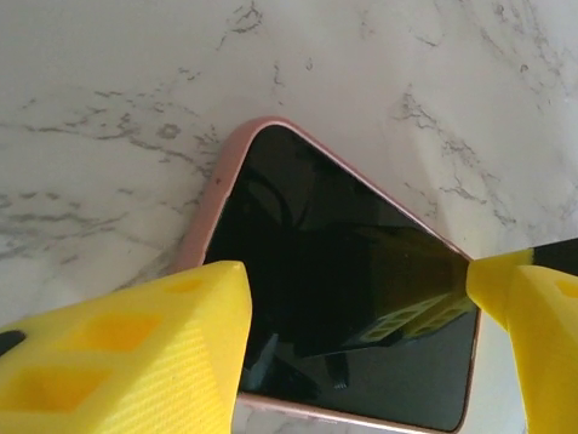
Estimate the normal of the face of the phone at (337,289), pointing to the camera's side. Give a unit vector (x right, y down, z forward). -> x=0.64, y=-0.03, z=-0.77
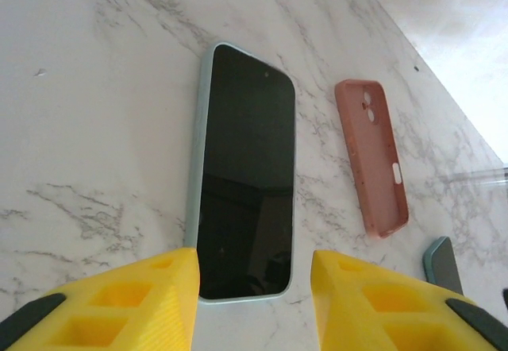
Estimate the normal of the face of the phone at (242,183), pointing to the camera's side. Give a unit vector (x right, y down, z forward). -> x=0.64, y=-0.14, z=-0.76
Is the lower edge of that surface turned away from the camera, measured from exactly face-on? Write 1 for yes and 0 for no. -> 0
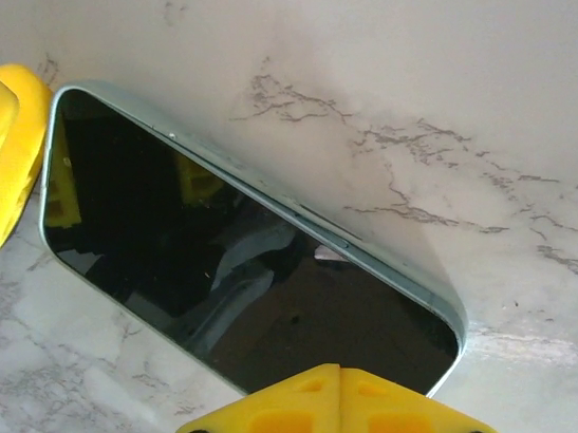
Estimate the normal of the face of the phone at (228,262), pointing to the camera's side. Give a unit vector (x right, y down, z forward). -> x=-0.37, y=0.27, z=-0.89
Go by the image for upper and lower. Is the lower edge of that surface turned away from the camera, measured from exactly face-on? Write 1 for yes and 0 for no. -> 1
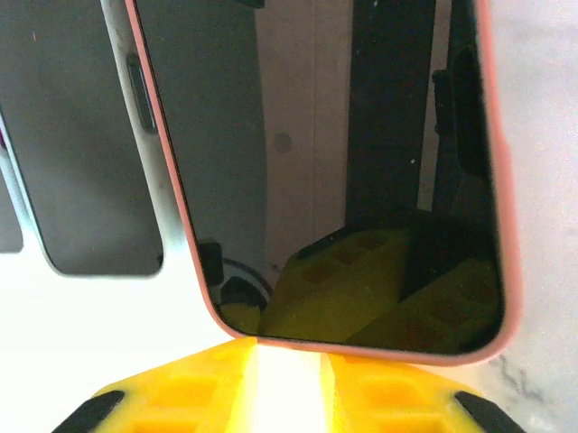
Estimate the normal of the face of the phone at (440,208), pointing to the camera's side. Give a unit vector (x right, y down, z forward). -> x=-0.46, y=0.14, z=-0.87
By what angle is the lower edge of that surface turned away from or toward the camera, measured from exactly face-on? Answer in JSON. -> {"direction": "away", "degrees": 7}
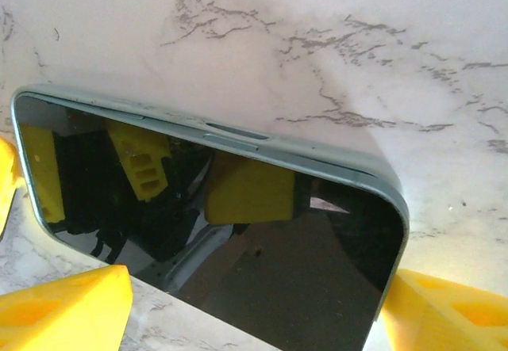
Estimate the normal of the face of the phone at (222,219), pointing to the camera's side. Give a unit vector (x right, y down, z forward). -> x=-0.36, y=0.38, z=-0.85
